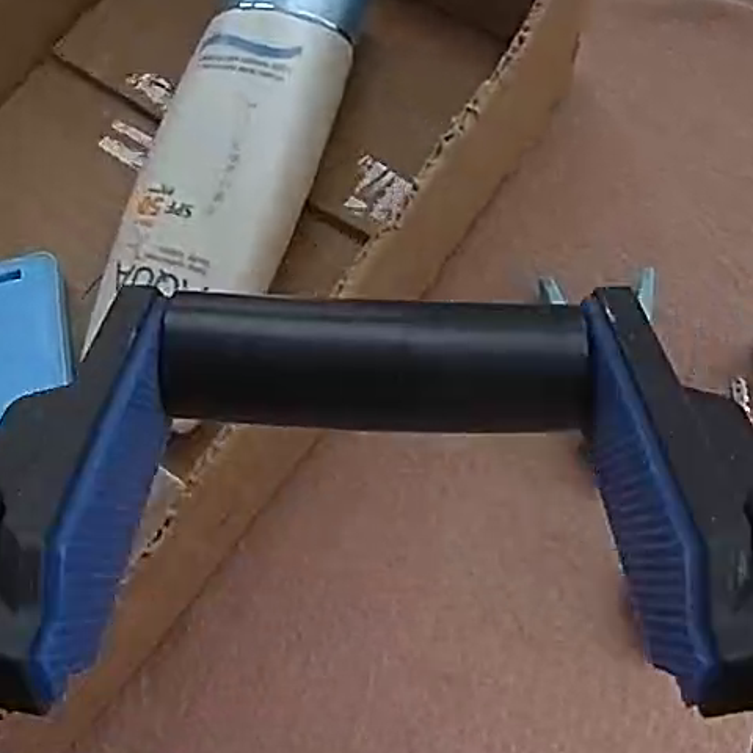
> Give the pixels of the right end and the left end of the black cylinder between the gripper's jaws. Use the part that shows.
594,379 and 160,352
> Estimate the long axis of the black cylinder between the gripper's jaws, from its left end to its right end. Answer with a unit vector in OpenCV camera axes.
[1.00, 0.06, 0.02]
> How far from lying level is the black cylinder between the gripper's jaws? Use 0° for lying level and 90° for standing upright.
9 degrees
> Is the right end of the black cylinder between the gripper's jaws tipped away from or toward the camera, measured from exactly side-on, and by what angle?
away by 1 degree
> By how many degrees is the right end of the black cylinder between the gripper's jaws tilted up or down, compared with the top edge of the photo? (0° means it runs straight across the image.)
down by 4 degrees
